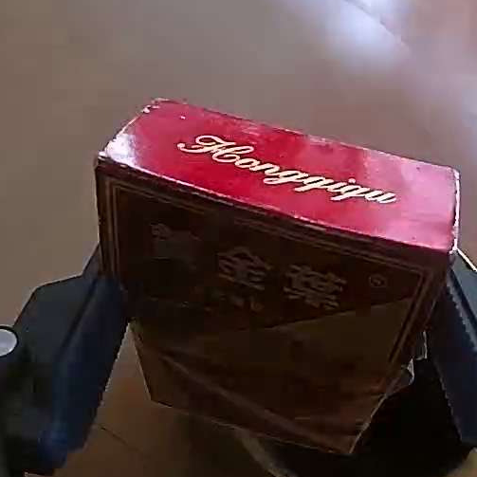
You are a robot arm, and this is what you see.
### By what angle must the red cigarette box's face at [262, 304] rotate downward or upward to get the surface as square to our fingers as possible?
turn it 15° up

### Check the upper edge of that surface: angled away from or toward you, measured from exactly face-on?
toward

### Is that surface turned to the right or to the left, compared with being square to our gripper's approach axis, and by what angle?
16° left

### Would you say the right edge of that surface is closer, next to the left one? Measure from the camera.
yes

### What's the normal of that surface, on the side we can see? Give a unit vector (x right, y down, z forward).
x=-0.30, y=0.68, z=-0.67

